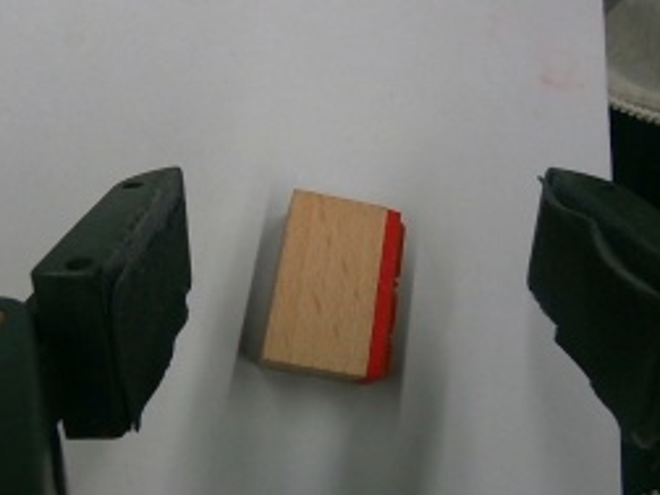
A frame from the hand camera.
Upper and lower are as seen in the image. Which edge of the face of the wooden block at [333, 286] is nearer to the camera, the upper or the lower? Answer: Lower.
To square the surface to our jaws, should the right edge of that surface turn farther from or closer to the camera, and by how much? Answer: Turn it 5° closer to the camera.
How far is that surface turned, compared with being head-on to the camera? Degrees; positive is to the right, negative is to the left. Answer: 6
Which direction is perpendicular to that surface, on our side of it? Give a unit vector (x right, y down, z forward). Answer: x=0.09, y=-0.29, z=-0.95
